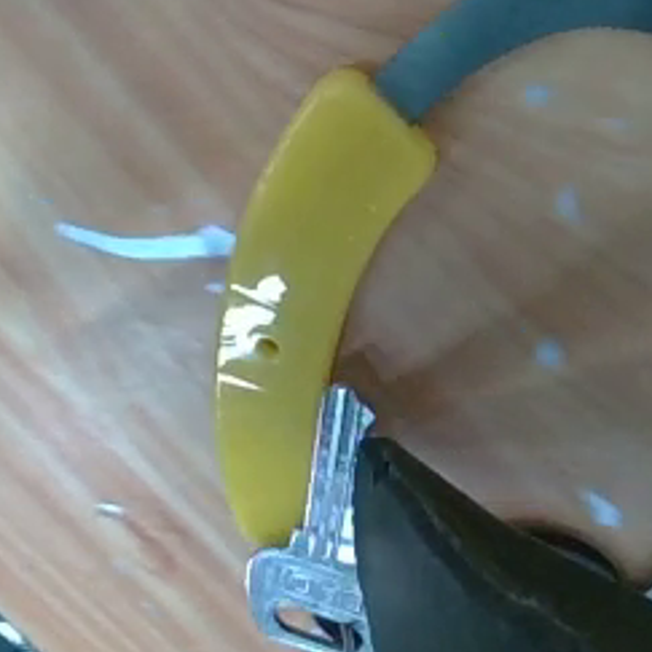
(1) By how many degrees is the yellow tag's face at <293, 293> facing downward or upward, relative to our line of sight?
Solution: down by 34°
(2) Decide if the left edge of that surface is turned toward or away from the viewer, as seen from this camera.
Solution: away
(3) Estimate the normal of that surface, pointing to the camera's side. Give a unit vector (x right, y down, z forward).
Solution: (-0.32, 0.54, -0.78)
